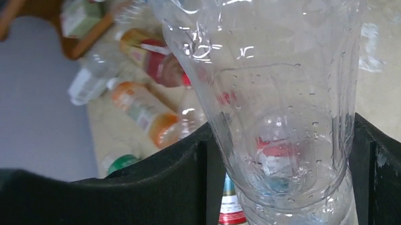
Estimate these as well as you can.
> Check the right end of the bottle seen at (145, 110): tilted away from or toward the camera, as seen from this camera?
Toward the camera.
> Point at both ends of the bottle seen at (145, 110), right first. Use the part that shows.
(177, 140) and (110, 79)
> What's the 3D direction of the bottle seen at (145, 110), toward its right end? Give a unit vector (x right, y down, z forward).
x=0.60, y=0.49, z=-0.63
